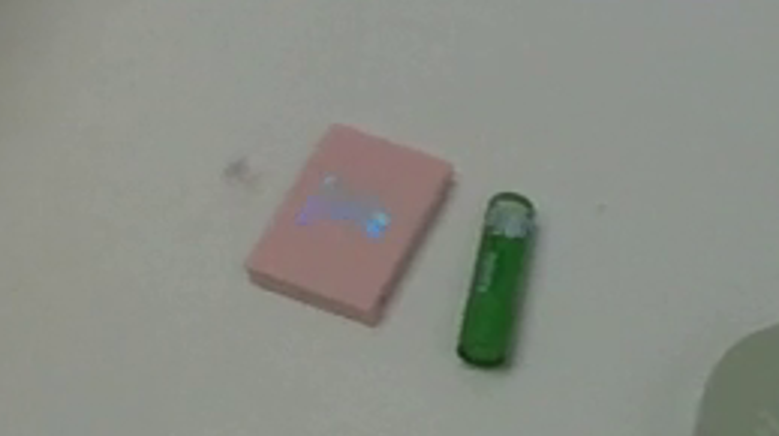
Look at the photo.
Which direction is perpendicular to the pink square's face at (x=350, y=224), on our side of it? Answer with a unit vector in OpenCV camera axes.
(-0.08, -0.59, -0.80)

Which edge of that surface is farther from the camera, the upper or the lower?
the upper edge

